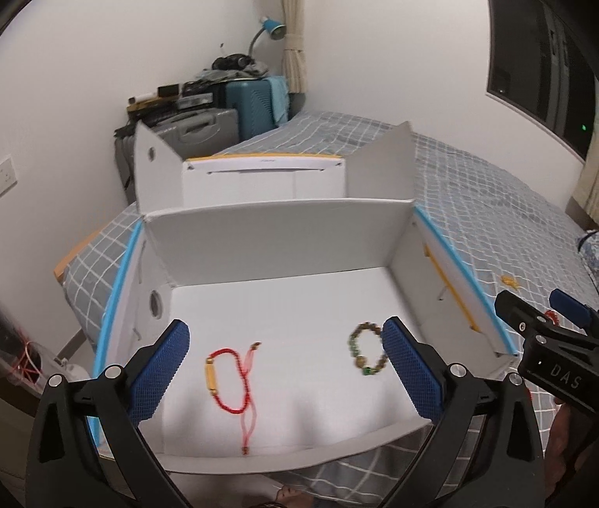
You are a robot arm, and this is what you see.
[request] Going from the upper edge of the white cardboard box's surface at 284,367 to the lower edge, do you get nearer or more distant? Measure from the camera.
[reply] nearer
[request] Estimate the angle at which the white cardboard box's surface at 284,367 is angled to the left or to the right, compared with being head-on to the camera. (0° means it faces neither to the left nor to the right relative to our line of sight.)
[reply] 2 deg to the right
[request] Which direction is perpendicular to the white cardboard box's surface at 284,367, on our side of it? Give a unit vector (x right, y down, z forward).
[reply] (0.08, -0.71, -0.70)
